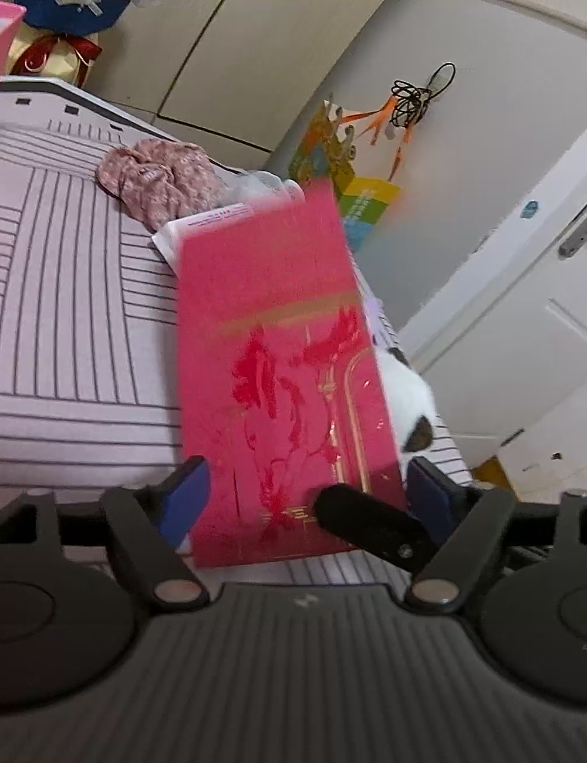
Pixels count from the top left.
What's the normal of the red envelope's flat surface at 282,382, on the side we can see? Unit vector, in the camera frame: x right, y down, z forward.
[-0.24, -0.33, -0.91]
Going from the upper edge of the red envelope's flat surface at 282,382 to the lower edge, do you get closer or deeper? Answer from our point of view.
closer
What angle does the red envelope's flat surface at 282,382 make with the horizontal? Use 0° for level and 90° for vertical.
55 degrees
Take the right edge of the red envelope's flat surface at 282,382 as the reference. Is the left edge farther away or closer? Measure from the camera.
farther away
